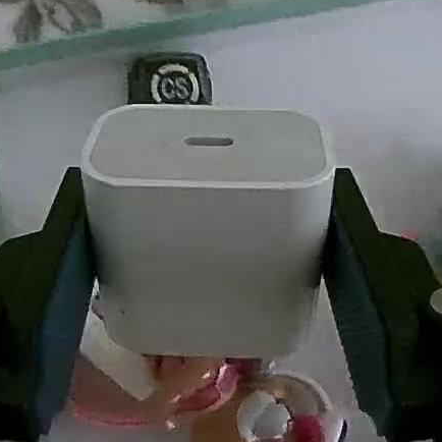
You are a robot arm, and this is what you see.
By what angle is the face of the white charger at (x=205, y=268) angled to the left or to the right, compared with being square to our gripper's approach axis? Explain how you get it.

Normal (right, down, forward): x=-0.05, y=0.71, z=-0.70
Fingers: x=-0.04, y=-0.55, z=0.84
Result: 5 degrees left

